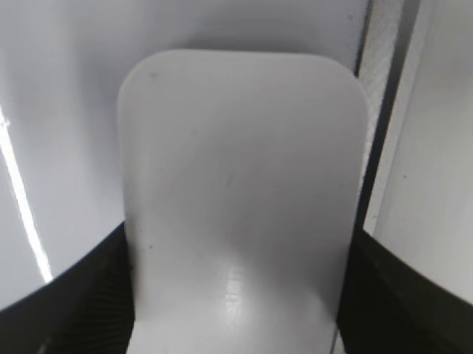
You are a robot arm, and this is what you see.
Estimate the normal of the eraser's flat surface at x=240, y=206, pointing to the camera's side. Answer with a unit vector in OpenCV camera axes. [0.00, 0.29, -0.96]
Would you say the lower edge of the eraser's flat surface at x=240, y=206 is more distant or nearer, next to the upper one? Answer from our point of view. more distant
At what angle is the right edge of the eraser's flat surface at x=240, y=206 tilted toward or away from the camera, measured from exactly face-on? 0°
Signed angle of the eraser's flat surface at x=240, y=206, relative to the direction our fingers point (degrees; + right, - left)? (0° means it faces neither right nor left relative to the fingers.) -2
